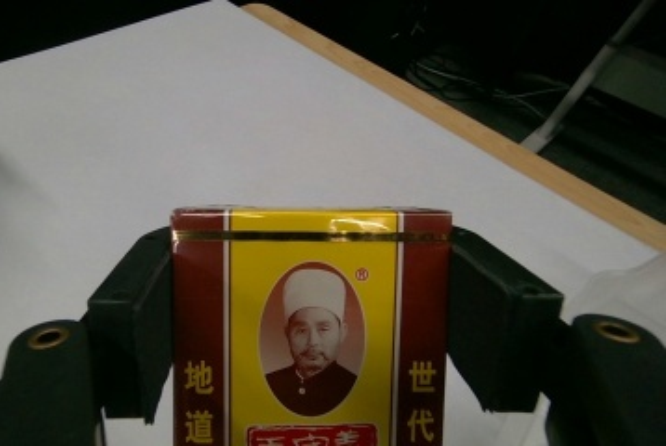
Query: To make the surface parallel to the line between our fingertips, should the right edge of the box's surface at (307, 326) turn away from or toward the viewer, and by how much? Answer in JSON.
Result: {"turn": "toward", "degrees": 1}
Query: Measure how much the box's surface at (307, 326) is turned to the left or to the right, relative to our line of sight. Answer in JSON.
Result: {"direction": "right", "degrees": 6}
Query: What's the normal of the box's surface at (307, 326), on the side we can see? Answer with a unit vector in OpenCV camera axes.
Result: [0.17, 0.04, -0.98]
